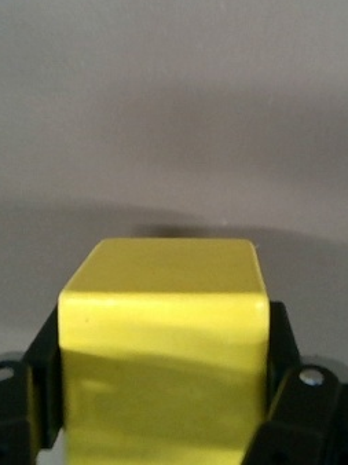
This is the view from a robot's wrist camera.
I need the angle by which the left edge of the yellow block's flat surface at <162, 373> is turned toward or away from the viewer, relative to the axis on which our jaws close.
2 degrees toward.
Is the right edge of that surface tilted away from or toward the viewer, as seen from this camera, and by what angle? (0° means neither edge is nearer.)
2 degrees toward.
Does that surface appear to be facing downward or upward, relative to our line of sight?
Down.
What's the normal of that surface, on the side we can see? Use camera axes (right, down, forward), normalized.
x=-0.01, y=0.23, z=-0.97
